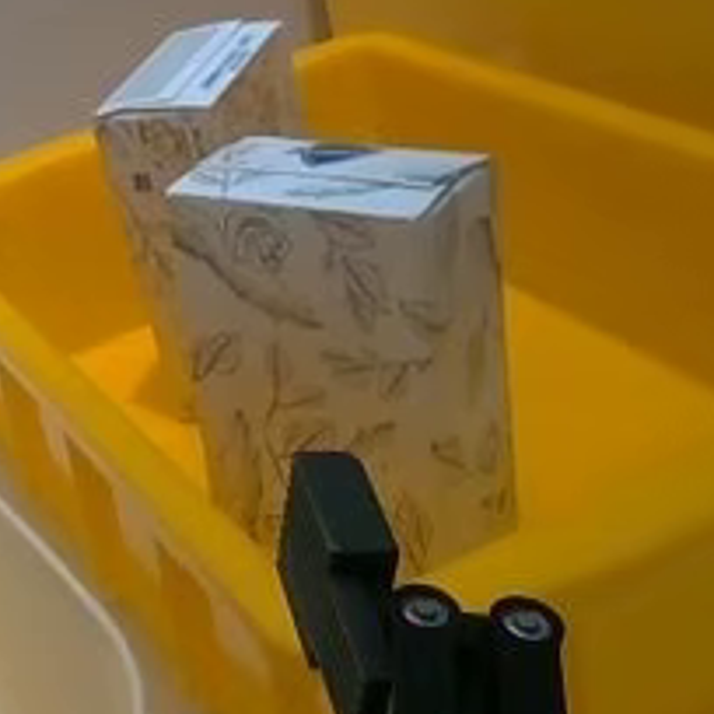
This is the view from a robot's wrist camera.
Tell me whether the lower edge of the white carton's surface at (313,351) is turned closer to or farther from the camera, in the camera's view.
Farther from the camera
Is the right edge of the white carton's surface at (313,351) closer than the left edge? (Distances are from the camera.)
Yes
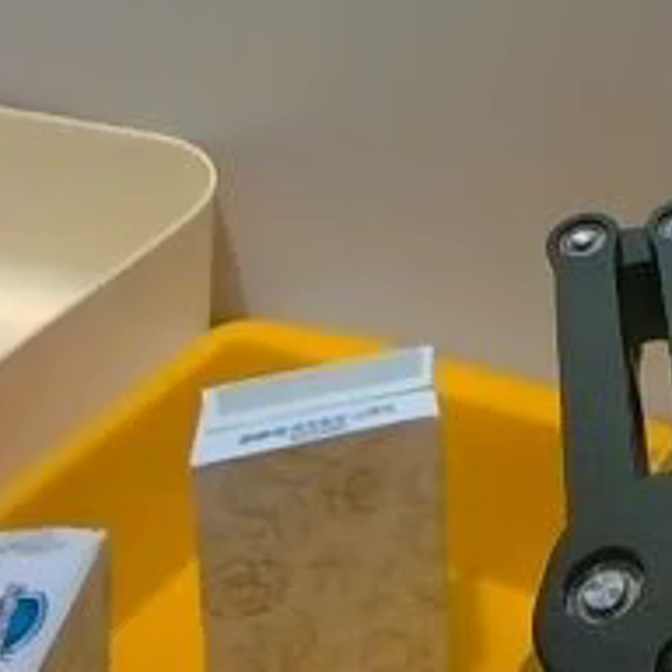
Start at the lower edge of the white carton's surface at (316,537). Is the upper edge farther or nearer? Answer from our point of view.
Nearer
